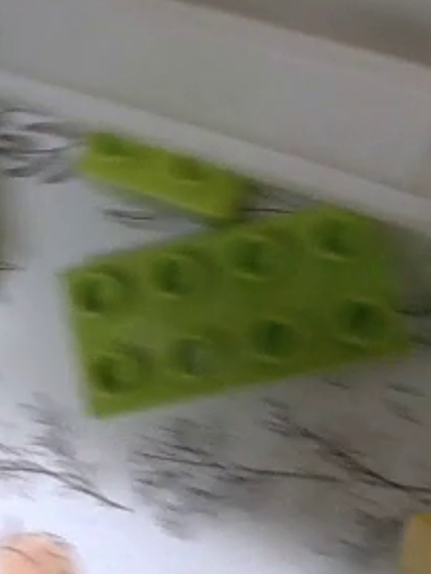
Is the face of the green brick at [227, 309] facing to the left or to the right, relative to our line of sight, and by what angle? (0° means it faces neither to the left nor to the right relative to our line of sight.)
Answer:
6 degrees left
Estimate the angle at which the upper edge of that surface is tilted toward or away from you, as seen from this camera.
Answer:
6 degrees away
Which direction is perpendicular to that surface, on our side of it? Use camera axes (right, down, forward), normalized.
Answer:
(-0.11, -0.13, -0.99)
